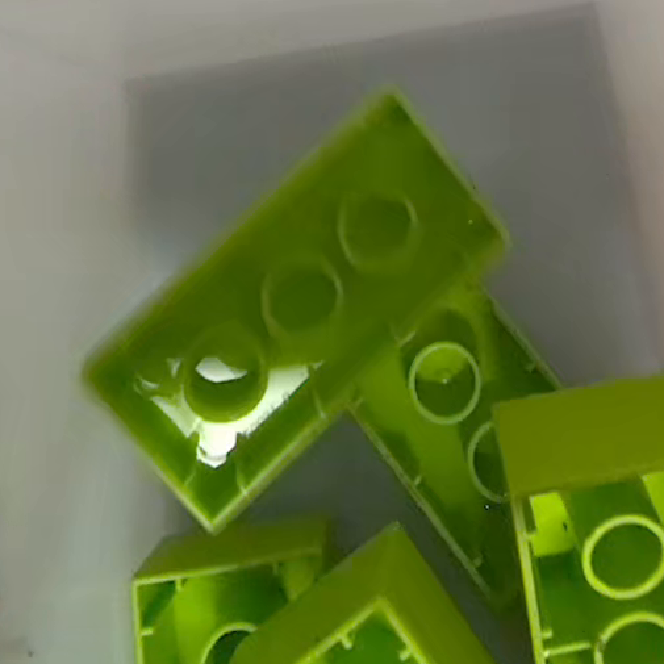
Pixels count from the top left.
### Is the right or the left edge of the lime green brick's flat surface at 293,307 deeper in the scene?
Left.

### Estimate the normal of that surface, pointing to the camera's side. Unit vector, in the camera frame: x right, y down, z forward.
x=-0.10, y=0.11, z=-0.99

